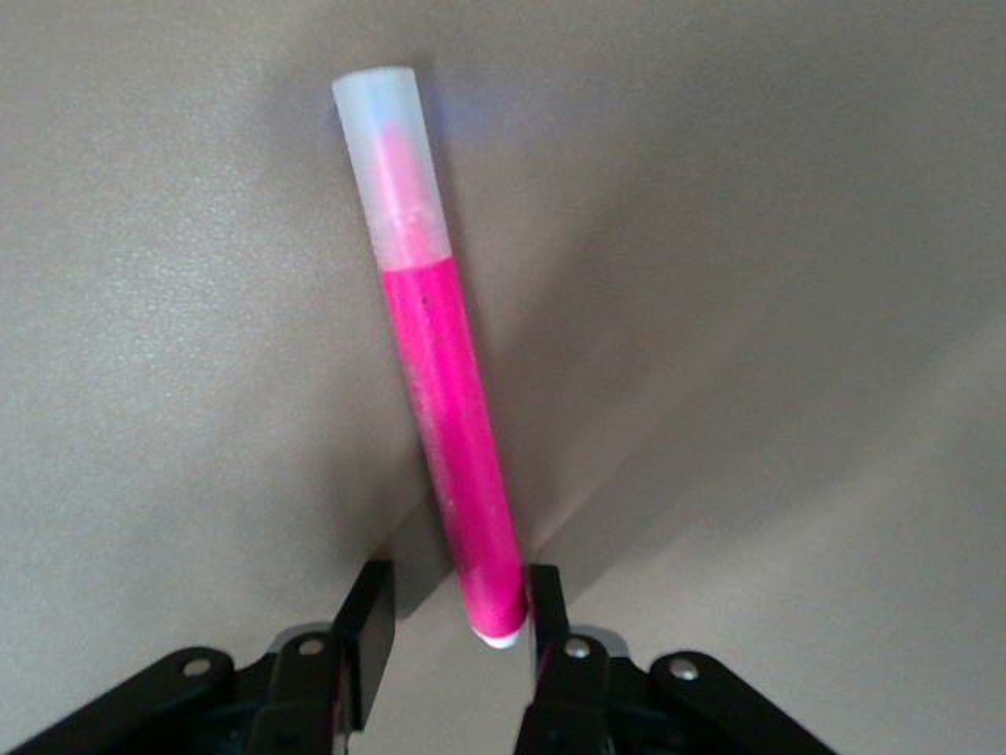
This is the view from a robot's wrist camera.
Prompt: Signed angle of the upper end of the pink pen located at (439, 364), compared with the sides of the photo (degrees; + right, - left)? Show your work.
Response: Ends: upper (370, 69); lower (505, 647)
Result: -13

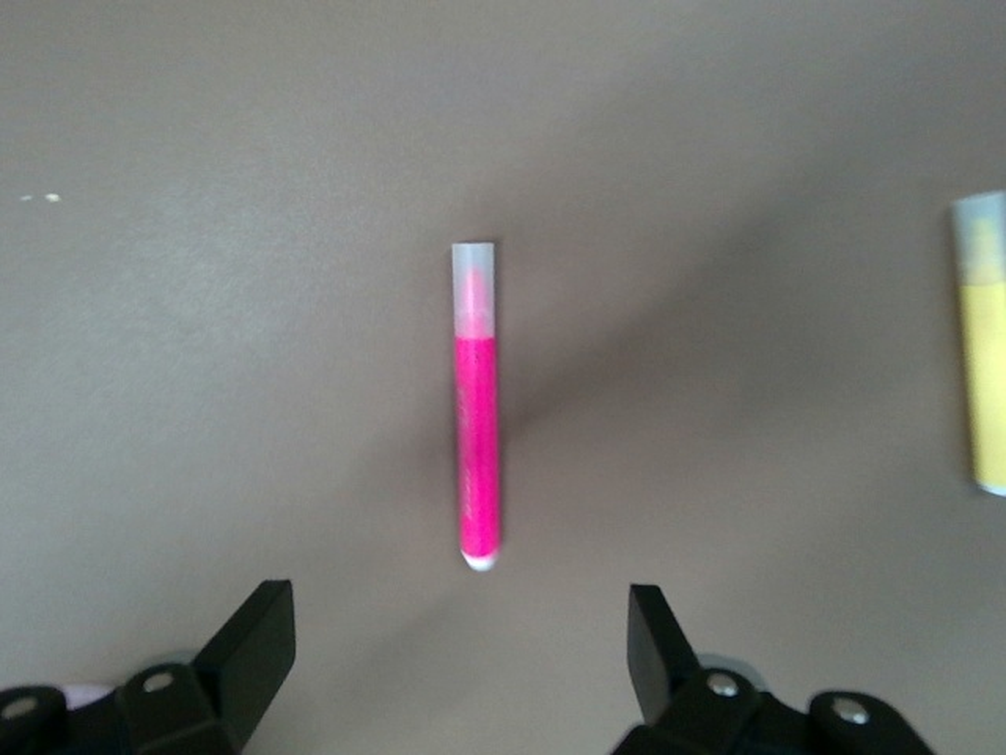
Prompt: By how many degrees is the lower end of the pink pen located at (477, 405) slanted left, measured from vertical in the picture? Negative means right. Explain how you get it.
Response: Ends: lower (479, 570); upper (474, 242)
Result: -1

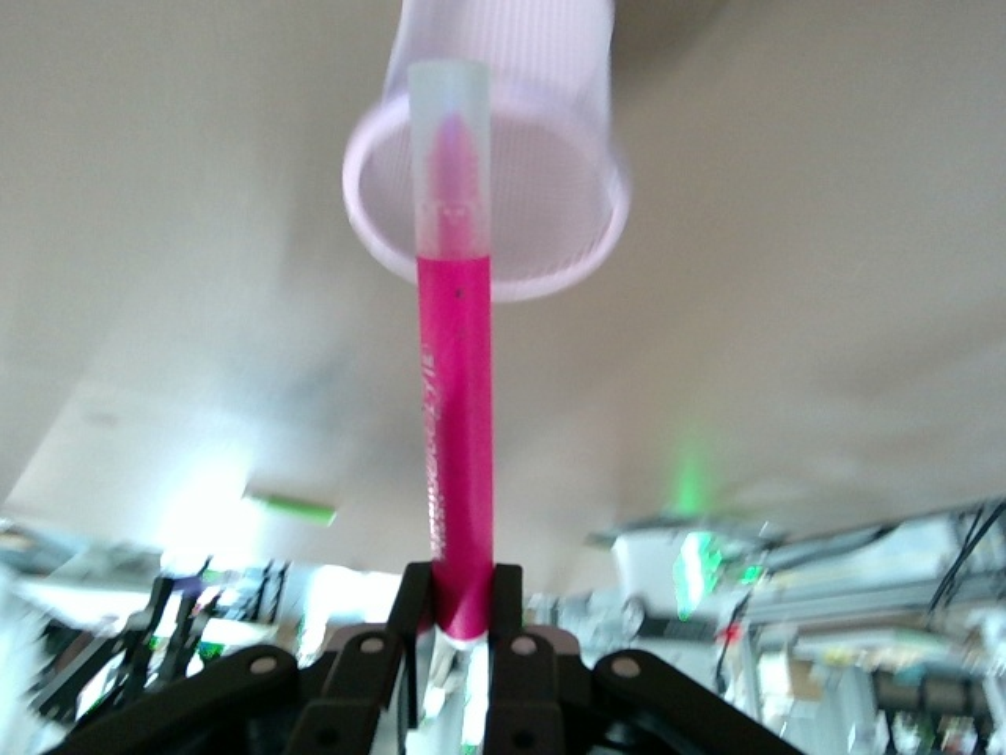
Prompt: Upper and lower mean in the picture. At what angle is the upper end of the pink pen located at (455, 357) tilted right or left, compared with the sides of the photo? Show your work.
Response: Ends: upper (445, 61); lower (466, 643)
Result: 2 degrees left

